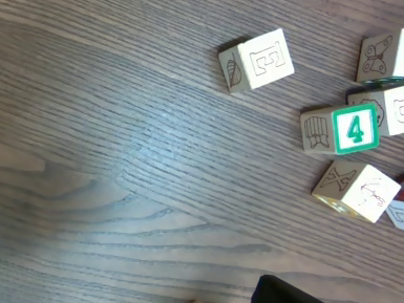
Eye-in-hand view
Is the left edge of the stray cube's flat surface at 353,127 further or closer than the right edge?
Closer
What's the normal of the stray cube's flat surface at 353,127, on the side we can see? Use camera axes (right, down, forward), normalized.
(0.36, 0.09, -0.93)
